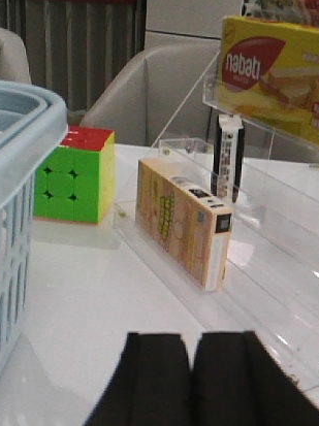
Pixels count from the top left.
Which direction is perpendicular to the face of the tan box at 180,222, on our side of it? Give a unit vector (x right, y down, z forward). (-0.89, 0.11, -0.45)
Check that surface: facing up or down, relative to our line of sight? Down.
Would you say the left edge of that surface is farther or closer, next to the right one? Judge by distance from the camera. Farther.
